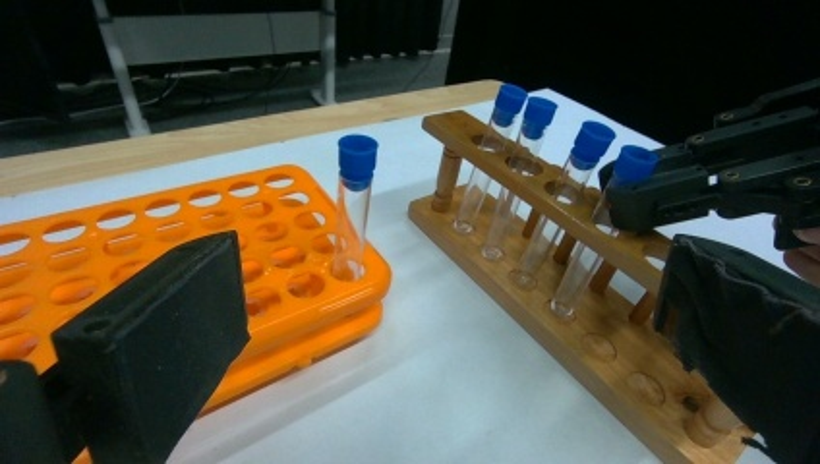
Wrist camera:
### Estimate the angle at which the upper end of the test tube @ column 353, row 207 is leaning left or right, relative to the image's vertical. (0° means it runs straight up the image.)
5° right

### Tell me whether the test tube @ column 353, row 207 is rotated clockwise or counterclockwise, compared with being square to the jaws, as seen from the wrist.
clockwise

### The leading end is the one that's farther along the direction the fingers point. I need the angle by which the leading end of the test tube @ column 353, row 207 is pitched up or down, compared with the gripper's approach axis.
66° down

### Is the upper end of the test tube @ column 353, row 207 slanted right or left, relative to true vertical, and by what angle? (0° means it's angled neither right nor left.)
2° right

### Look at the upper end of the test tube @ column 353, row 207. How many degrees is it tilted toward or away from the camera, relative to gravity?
2° toward the camera

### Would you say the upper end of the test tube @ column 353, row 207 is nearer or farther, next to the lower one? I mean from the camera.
nearer

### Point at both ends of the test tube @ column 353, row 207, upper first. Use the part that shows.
column 359, row 134 and column 347, row 279

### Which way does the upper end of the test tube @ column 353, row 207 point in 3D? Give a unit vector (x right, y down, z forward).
[0.15, -0.74, -0.65]

